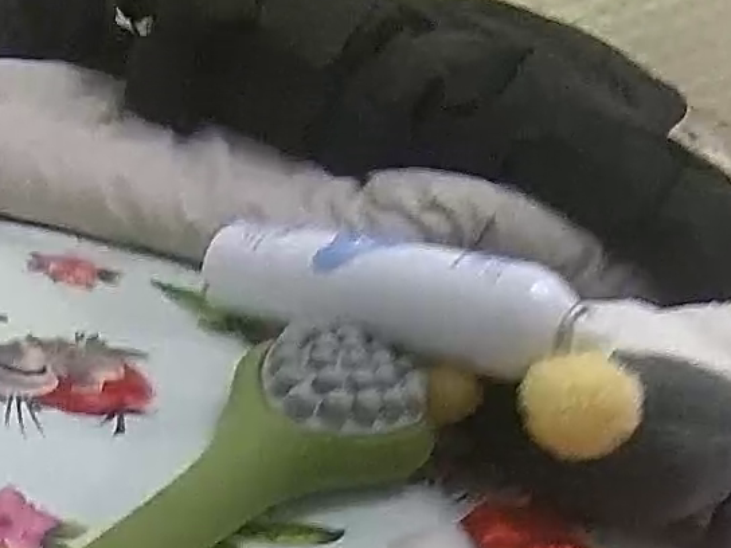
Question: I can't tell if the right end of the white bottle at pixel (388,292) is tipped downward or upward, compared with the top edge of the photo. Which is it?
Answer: Down

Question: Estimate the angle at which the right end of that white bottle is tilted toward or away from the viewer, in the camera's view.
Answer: Toward by 33 degrees

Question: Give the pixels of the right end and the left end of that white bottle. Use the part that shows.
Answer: (570,339) and (204,256)

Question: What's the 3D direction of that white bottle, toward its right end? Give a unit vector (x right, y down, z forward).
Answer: x=0.81, y=0.18, z=-0.55

